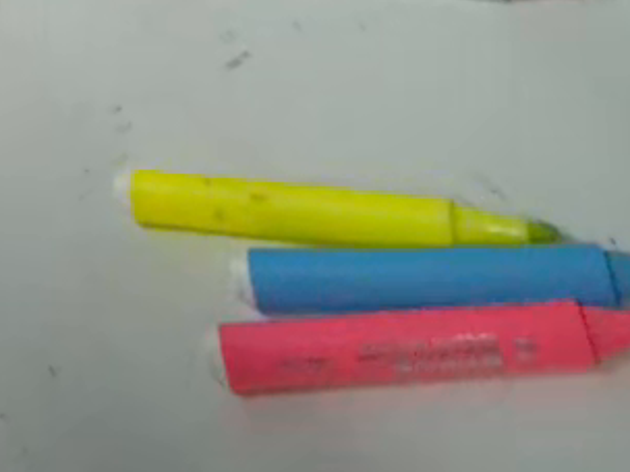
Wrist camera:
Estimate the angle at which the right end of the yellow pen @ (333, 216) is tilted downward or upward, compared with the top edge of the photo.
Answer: 5° down
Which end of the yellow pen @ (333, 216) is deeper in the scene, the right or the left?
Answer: left
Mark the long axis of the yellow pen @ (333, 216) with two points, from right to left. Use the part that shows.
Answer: (559, 235) and (128, 199)
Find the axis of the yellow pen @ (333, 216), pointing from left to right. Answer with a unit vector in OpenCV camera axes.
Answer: [0.98, -0.01, -0.18]
